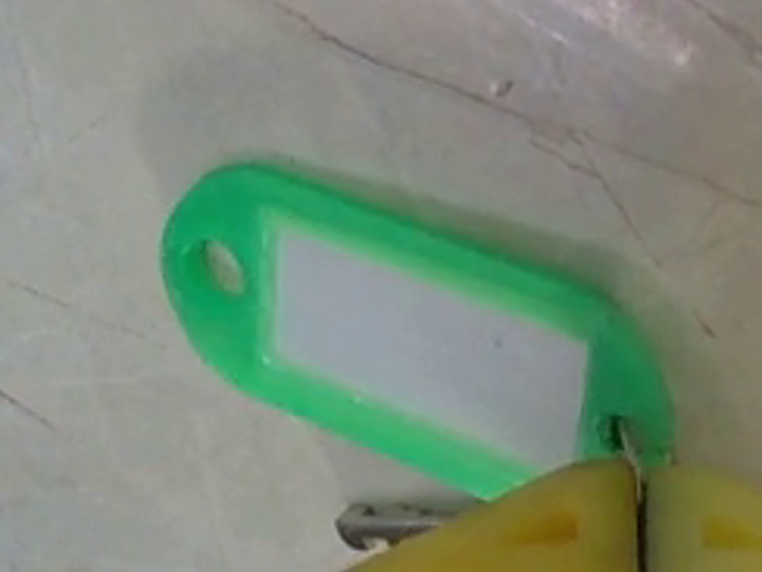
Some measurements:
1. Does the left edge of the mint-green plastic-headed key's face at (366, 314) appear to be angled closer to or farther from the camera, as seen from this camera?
Farther from the camera
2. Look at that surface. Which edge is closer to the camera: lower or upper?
The upper edge
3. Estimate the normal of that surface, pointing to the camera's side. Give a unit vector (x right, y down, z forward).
x=-0.53, y=0.44, z=-0.73
